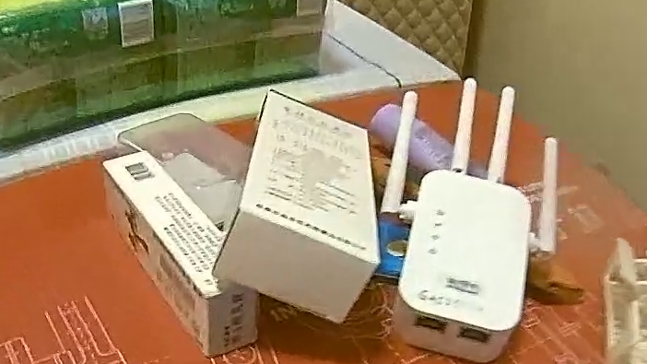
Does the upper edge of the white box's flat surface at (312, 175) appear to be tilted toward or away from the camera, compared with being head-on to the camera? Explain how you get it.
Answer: Normal (right, down, forward): (0.42, -0.81, -0.41)
Result: away
